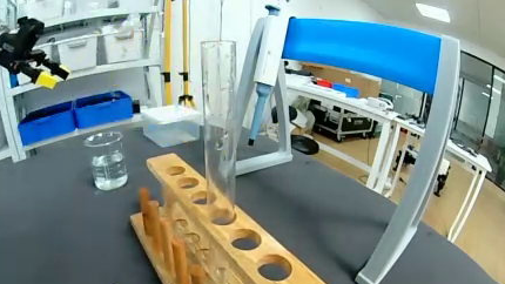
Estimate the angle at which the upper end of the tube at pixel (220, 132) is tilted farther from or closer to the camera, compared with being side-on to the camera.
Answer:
23° closer.
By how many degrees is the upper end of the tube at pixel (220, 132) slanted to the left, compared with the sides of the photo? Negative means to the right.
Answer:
1
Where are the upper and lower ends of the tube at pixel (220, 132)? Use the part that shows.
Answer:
(218, 41) and (222, 224)
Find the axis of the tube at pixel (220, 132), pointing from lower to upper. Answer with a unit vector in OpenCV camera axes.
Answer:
[0.05, -0.93, -0.37]
